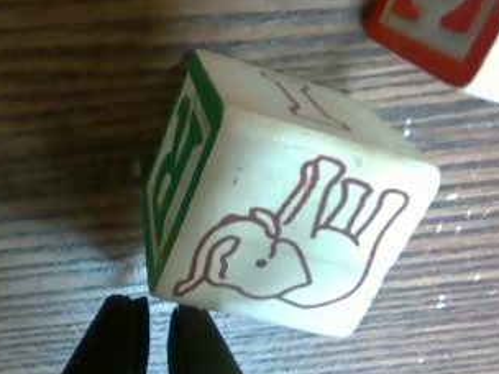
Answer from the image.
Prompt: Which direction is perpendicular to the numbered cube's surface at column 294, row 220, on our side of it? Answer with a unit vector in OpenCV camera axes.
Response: [0.17, 0.47, -0.87]

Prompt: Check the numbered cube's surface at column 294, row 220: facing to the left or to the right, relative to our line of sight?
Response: to the right

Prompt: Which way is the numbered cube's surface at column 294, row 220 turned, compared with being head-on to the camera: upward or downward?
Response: downward

